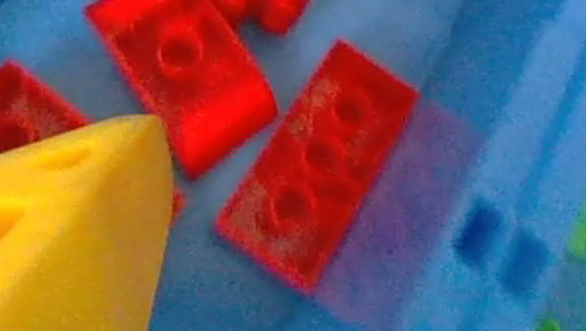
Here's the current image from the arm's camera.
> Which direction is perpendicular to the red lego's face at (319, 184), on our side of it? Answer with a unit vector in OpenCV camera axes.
[0.07, -0.17, -0.98]
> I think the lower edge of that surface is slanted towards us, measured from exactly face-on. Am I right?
yes
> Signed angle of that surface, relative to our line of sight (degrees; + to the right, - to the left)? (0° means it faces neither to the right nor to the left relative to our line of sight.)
6
